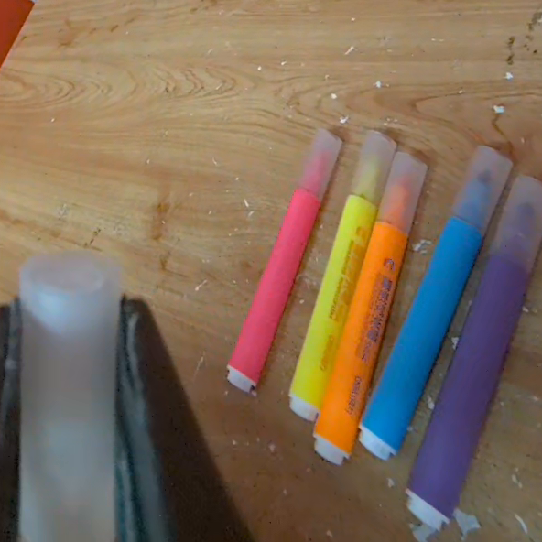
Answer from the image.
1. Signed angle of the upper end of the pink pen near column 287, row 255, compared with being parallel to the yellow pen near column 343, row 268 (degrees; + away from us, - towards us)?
-3
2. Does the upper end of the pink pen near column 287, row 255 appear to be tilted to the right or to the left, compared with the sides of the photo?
To the right
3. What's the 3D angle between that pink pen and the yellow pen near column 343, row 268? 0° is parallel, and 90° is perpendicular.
4°
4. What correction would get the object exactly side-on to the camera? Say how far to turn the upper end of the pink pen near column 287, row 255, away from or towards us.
Turn it towards us by 10°
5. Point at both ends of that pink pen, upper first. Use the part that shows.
column 331, row 132 and column 238, row 388
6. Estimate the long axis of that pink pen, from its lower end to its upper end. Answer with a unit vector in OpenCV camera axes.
[0.41, -0.90, 0.14]
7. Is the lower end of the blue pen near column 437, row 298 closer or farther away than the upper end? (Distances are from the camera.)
Closer
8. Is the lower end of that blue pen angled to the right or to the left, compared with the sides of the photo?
To the left
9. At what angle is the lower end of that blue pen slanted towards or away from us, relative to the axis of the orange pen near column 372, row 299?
Away from us by 4°
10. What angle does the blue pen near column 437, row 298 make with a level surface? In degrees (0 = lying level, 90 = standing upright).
0°
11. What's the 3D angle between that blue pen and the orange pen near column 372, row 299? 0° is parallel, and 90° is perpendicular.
9°
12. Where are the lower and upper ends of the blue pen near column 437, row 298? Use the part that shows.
column 373, row 454 and column 497, row 151
